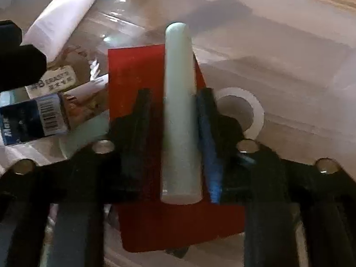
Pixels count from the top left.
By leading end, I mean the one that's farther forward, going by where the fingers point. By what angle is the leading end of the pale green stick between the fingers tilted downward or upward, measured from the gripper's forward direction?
32° up
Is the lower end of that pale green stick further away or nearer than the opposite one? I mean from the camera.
nearer
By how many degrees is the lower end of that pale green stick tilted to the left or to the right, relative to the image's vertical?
1° right
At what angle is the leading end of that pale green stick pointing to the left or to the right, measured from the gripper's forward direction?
0°
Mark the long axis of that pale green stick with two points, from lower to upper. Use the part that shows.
181,205 and 178,22
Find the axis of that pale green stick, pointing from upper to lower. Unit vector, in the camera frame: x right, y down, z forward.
[0.01, 0.93, -0.36]
